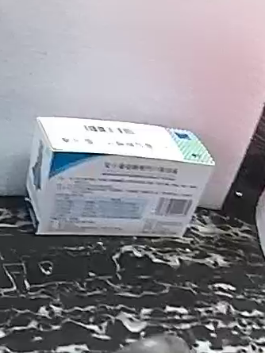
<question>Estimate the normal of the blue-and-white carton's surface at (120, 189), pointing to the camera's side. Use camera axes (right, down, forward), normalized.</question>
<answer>(0.33, 0.59, -0.73)</answer>
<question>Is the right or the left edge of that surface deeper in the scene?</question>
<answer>The right edge</answer>
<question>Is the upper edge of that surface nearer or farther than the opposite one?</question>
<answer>Nearer</answer>
